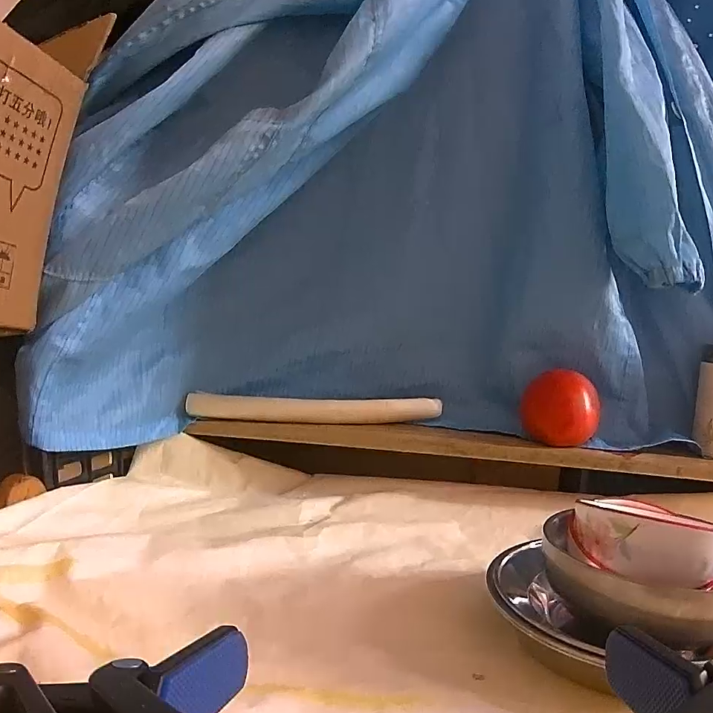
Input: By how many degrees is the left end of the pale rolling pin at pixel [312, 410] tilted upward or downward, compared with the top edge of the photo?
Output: Up by 1°.
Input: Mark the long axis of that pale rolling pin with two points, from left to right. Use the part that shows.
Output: [185, 409] and [441, 415]
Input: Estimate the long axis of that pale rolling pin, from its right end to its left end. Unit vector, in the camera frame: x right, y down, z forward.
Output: x=-1.00, y=-0.05, z=-0.05
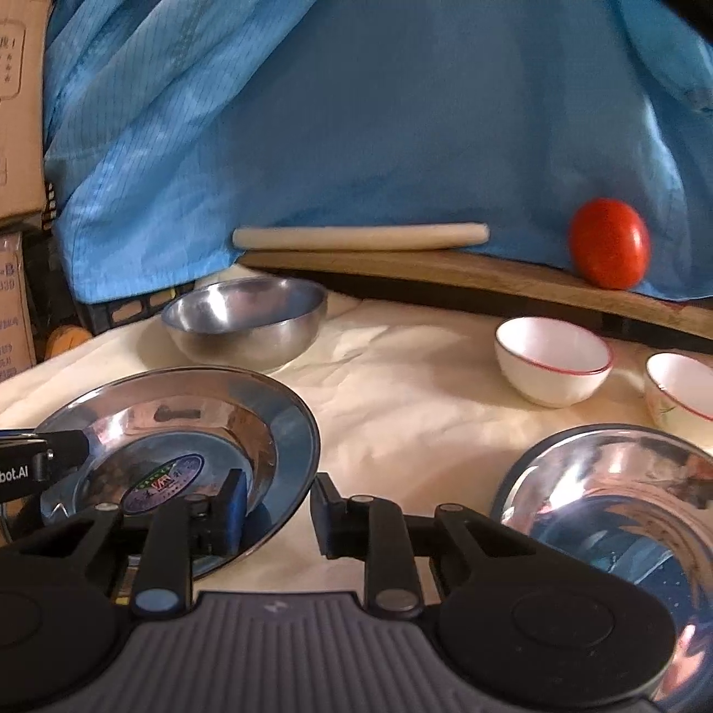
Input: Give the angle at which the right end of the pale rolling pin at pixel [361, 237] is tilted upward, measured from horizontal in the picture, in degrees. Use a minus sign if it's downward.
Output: 1
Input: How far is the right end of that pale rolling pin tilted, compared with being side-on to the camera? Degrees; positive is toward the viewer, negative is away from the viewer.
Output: 11
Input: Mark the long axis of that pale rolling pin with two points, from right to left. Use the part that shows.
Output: [489, 240] and [233, 244]
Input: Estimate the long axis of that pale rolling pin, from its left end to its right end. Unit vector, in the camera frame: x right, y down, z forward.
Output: x=0.98, y=0.05, z=-0.18
